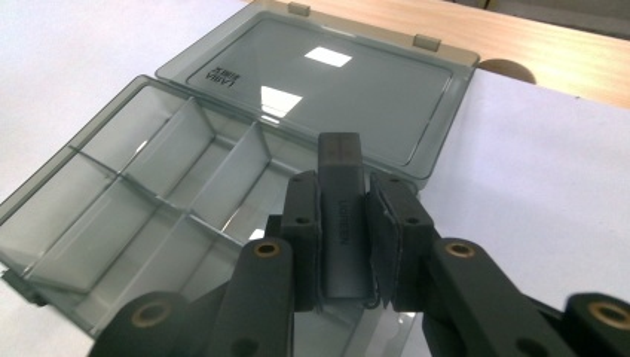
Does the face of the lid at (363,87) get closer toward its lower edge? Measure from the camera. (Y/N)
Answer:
Y
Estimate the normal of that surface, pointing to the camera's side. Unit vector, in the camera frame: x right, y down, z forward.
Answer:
x=-0.11, y=-0.46, z=-0.88
